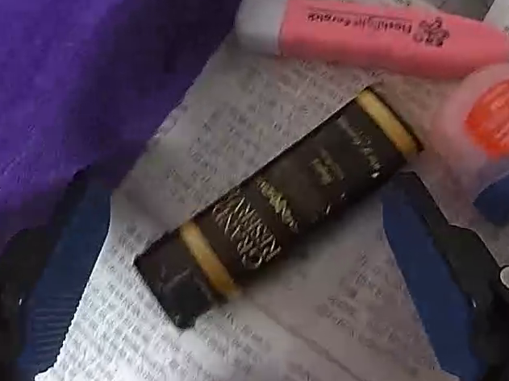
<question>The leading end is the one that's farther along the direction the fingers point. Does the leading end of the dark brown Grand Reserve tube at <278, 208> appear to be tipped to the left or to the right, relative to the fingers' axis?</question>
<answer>Right.</answer>
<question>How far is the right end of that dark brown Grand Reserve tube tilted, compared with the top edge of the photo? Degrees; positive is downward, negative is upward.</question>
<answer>-37</answer>
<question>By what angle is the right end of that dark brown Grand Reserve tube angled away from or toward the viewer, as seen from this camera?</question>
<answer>1 degree away.</answer>
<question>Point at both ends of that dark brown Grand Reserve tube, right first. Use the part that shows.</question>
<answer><398, 114> and <153, 295></answer>
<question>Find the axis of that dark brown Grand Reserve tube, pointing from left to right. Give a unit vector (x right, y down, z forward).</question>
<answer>(0.80, -0.60, 0.00)</answer>
